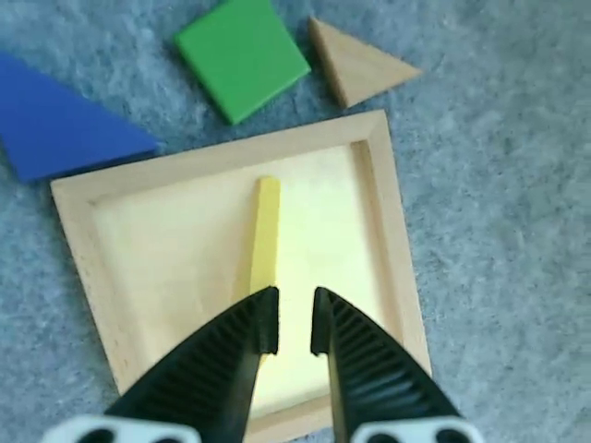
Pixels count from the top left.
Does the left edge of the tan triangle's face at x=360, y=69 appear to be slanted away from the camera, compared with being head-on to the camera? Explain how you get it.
Normal (right, down, forward): x=0.23, y=0.16, z=-0.96
Result: No.
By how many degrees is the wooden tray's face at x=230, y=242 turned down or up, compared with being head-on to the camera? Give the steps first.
Normal (right, down, forward): x=0.20, y=0.13, z=-0.97
Result: Down by 10°.
